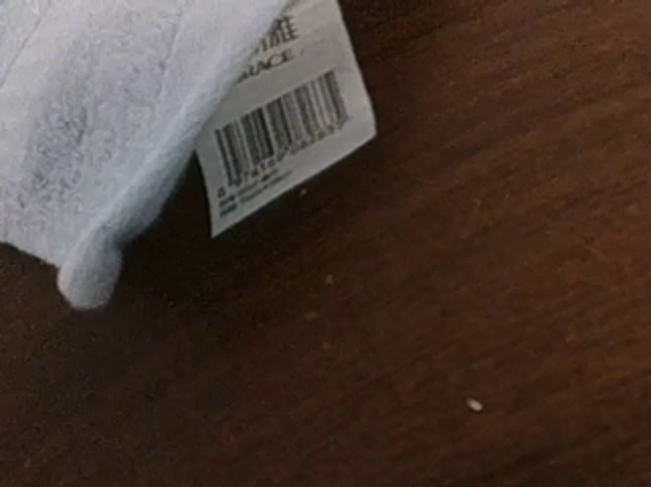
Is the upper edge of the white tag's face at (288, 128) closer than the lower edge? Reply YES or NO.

NO

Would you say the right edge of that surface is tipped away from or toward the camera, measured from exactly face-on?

Toward the camera

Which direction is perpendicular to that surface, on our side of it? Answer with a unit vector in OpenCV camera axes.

(-0.37, -0.26, -0.89)

